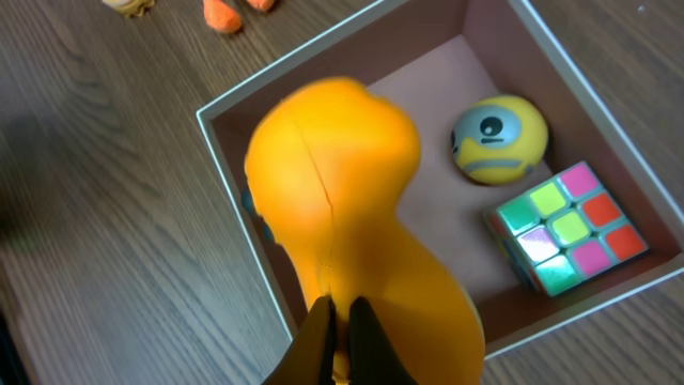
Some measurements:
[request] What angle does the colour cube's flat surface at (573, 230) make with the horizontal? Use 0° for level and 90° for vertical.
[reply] 1 degree
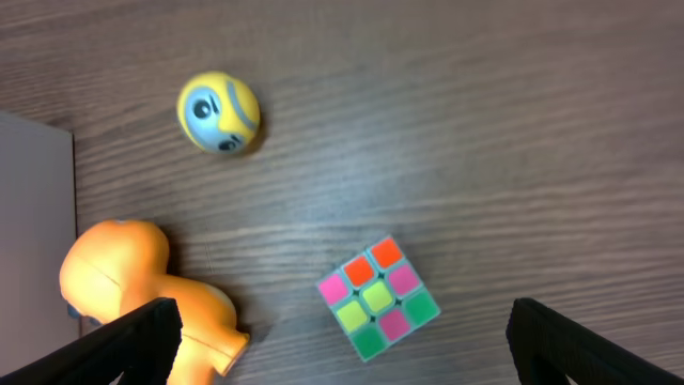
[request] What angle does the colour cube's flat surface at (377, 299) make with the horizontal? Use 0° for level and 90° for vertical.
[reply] 0 degrees
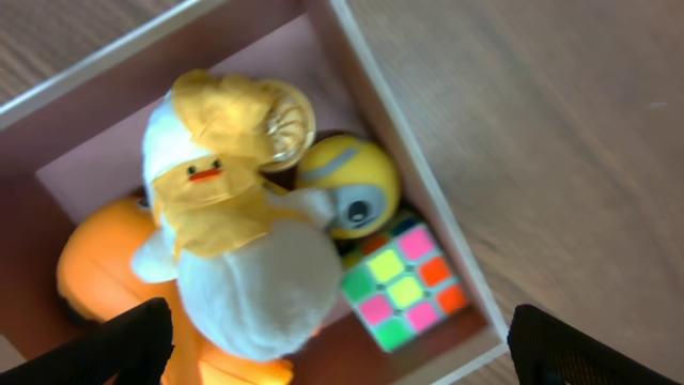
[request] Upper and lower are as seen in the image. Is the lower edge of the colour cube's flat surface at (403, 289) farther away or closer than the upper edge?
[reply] farther away
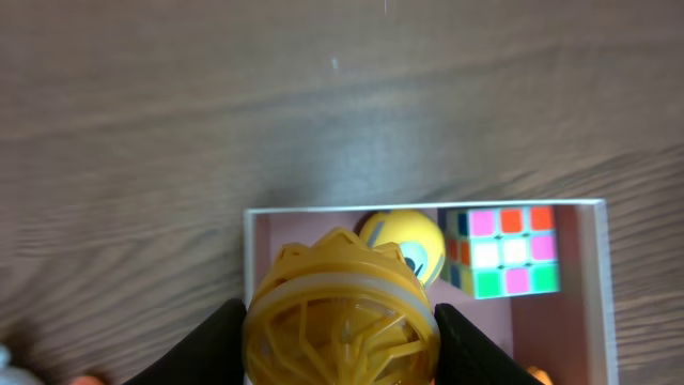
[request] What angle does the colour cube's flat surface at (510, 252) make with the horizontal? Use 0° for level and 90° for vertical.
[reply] 2 degrees
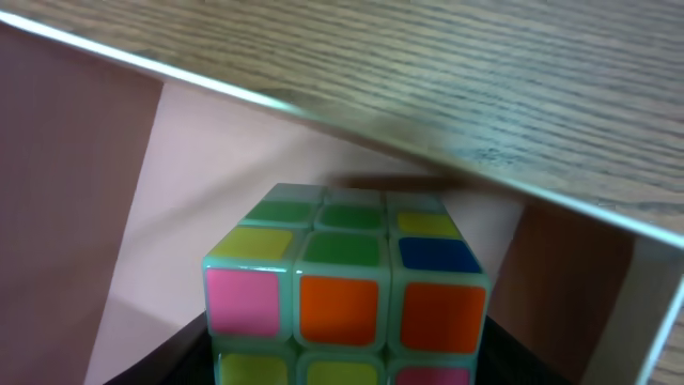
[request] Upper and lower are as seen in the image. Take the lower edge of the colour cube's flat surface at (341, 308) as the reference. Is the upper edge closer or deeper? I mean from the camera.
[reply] closer
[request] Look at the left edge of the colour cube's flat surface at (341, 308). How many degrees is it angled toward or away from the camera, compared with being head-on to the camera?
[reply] away from the camera by 6 degrees
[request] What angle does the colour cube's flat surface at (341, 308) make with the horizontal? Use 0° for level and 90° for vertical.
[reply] 14 degrees
